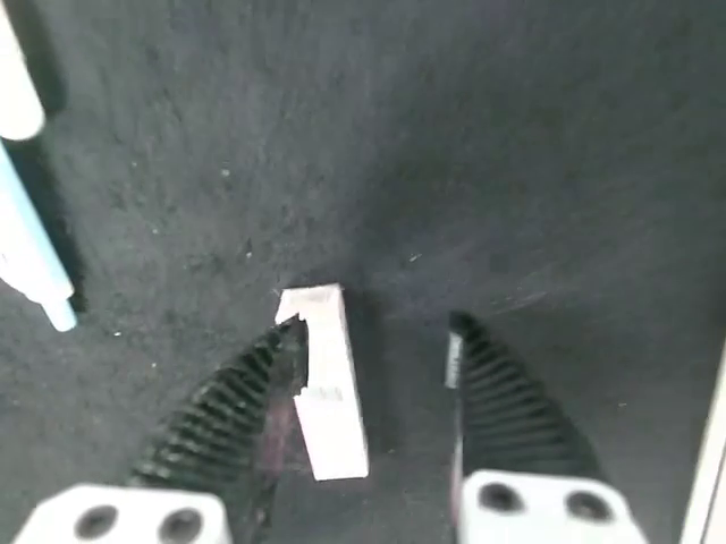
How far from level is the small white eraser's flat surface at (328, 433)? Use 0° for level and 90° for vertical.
5 degrees

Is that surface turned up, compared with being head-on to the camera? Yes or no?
no

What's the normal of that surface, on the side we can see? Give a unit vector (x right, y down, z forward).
x=-0.04, y=0.55, z=-0.84

